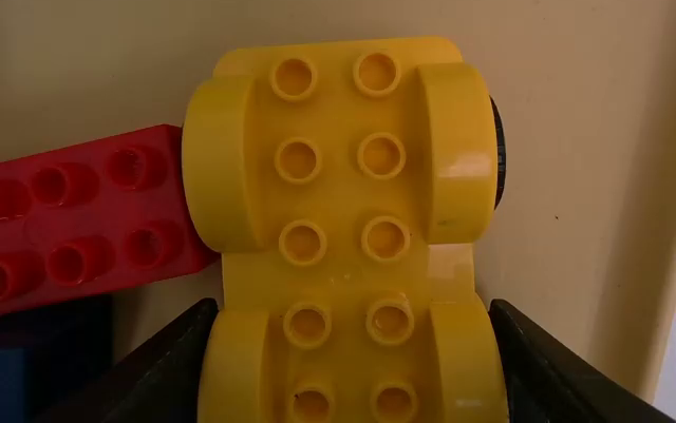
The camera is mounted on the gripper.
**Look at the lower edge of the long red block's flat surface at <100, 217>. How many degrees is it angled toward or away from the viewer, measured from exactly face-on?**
4 deg away from the viewer.

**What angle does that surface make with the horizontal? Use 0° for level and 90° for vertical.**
5 deg.

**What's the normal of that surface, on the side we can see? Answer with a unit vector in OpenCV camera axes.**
x=0.00, y=0.06, z=-1.00

